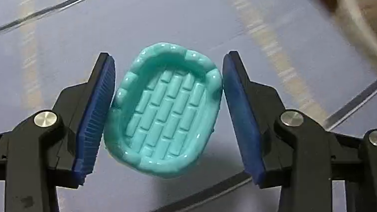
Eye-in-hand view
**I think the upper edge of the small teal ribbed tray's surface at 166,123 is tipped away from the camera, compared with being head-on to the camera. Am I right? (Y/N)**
Y

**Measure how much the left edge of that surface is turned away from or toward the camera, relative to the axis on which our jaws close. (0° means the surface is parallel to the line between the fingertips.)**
away by 2 degrees

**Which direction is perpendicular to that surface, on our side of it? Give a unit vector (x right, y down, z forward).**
[0.04, -0.34, -0.94]

